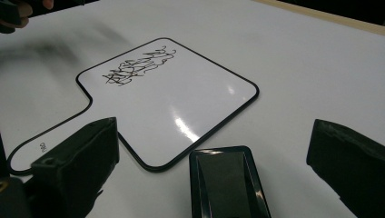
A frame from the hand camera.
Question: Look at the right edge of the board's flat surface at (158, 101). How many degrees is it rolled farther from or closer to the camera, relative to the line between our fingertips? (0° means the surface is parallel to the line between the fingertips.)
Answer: Closer by 4 degrees.

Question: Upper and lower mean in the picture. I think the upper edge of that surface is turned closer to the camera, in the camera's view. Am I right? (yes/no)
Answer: No.

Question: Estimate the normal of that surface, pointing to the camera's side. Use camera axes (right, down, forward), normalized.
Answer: (-0.06, -0.69, -0.72)

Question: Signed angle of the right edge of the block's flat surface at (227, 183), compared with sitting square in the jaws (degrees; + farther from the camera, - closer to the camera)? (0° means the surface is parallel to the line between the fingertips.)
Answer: -5

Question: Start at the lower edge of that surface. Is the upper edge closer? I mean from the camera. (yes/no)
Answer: No.

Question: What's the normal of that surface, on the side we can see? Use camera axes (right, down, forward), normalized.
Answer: (-0.08, -0.68, -0.73)

